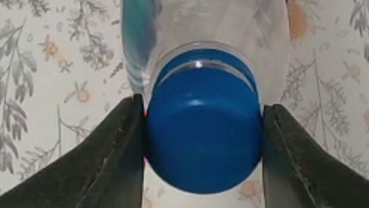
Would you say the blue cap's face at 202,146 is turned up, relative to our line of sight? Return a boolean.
False
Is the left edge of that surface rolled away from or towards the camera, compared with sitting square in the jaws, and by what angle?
Towards the camera by 1°
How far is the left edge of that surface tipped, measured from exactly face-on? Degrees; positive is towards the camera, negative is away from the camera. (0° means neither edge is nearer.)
0
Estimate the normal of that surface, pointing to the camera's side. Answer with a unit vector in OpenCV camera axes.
x=-0.02, y=0.56, z=-0.83
